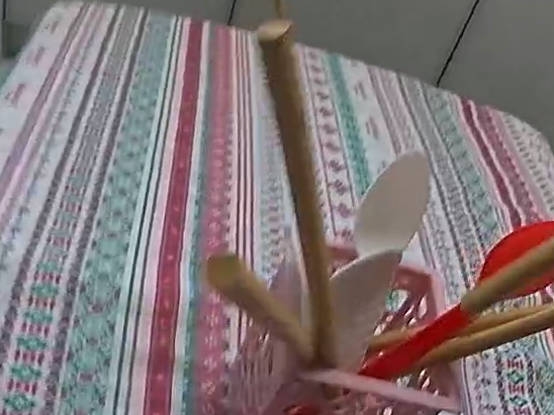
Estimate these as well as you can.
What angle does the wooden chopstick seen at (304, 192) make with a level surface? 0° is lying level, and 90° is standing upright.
63 degrees
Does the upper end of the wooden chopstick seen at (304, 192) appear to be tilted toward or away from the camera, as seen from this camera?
Toward
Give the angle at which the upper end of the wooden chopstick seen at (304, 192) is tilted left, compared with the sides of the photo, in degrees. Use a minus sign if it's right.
9
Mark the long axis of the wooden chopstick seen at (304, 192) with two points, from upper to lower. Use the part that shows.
(271, 21) and (327, 366)
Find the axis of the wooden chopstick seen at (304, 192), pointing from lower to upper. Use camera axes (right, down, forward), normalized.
x=-0.14, y=-0.74, z=-0.66
